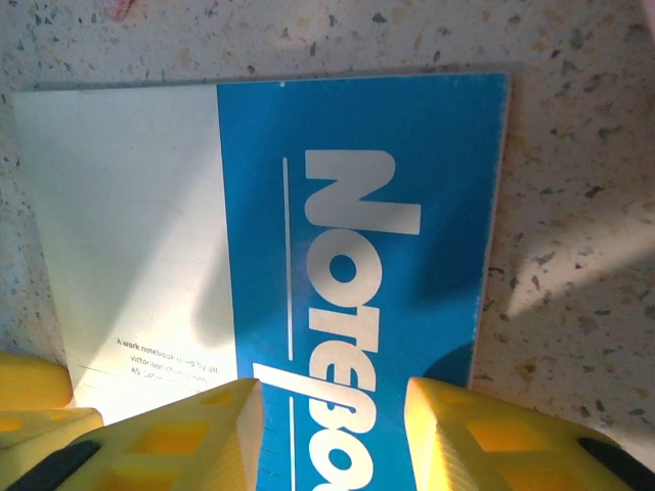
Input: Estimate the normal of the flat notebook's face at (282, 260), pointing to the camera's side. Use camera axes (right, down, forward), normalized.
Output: [-0.43, 0.25, -0.87]
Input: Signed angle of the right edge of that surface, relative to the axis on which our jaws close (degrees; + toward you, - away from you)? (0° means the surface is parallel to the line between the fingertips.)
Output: 25
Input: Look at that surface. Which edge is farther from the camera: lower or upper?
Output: Lower
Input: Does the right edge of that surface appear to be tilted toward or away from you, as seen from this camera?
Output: Toward
